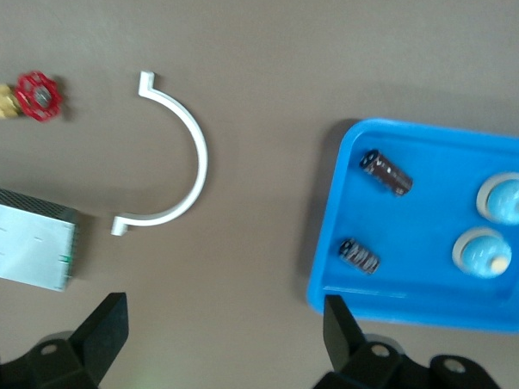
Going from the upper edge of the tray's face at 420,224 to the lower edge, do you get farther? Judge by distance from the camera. yes
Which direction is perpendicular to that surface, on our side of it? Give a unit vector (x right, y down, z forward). (0.06, 0.32, -0.95)
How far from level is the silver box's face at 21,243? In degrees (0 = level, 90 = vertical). 0 deg
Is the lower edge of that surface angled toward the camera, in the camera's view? no
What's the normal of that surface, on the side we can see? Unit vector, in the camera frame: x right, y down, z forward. (0.07, 0.32, -0.95)
